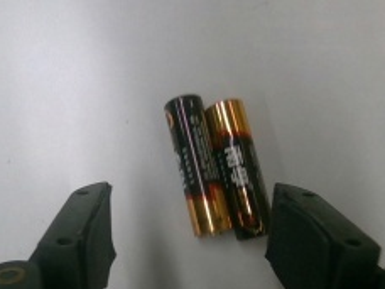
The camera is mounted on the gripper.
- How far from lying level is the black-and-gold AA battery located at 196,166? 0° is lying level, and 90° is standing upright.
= 0°.
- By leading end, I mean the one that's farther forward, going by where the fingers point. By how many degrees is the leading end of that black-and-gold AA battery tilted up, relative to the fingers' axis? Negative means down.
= 65
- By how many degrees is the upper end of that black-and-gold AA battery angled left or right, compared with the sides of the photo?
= Left by 13°.
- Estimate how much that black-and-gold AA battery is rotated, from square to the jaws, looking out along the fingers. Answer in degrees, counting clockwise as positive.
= -14
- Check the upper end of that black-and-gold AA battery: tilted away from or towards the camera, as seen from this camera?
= Away from the camera.
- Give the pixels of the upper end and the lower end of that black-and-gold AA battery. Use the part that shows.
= 179,96 and 212,235
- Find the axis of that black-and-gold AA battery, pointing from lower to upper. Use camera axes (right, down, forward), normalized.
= (-0.23, -0.94, 0.25)
